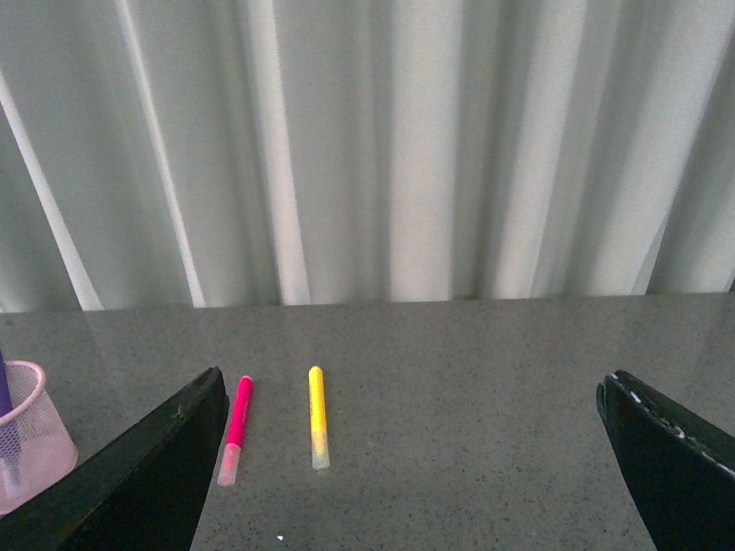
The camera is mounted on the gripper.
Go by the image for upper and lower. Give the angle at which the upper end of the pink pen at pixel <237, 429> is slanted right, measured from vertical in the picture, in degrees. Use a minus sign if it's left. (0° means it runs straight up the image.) 13
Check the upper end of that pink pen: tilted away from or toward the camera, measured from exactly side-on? Away from the camera.
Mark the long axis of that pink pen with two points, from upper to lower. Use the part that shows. <248, 377> and <224, 485>
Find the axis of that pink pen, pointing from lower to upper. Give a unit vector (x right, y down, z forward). [-0.07, -0.50, 0.86]
